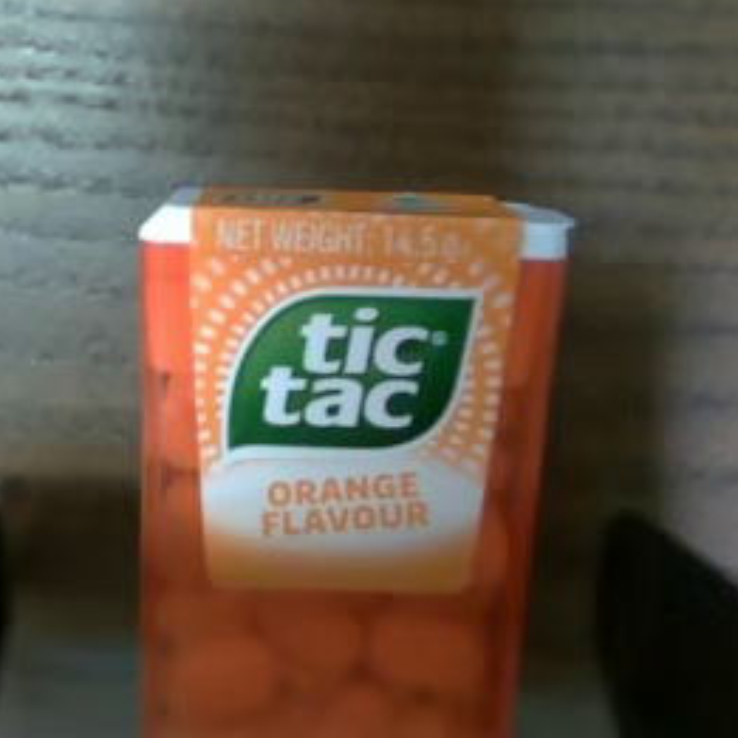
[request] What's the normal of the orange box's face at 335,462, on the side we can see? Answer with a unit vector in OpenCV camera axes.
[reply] (0.10, 0.29, -0.95)
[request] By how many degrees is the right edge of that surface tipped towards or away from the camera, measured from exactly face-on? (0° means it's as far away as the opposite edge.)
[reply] Away by 4°.
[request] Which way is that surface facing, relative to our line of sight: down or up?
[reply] Down.
